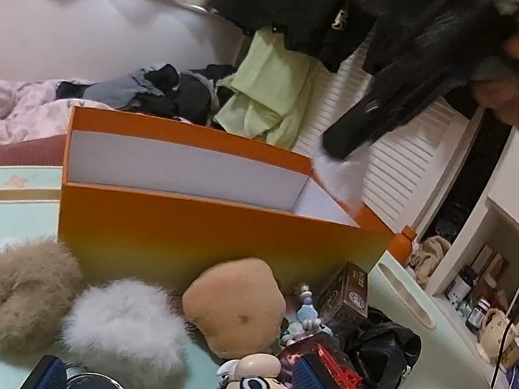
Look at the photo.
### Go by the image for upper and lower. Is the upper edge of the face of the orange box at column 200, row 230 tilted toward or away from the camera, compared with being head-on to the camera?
Toward

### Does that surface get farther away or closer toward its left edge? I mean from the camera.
Closer

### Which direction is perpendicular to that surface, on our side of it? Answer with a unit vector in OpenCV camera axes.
[0.39, 0.58, -0.72]

